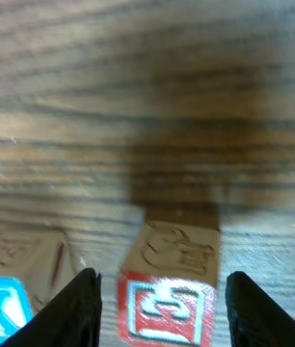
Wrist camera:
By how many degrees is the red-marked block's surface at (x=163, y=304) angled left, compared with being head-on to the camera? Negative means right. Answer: 12
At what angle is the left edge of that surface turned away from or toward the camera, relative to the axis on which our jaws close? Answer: Away by 8°.
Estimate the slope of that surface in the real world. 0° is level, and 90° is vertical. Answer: 4°.
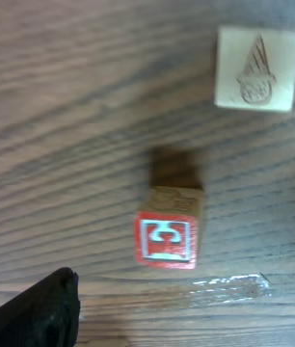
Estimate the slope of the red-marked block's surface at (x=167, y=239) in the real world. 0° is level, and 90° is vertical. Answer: 1°.
